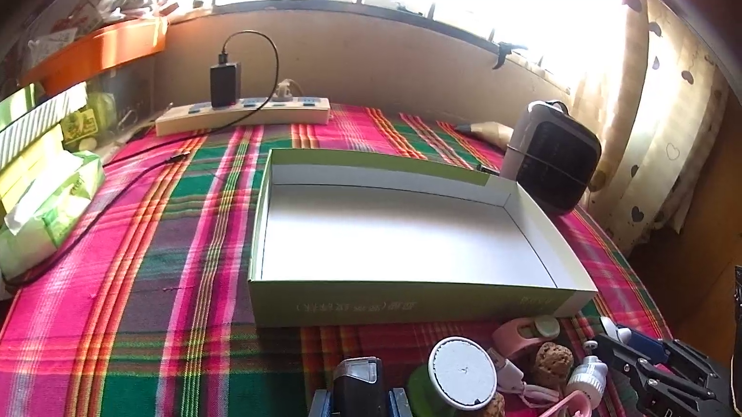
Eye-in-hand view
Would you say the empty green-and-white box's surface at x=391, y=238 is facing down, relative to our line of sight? Nope.
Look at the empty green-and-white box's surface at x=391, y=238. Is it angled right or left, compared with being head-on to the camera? Right.
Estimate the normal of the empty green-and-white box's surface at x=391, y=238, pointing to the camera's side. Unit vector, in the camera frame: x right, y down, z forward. x=0.20, y=-0.81, z=-0.55
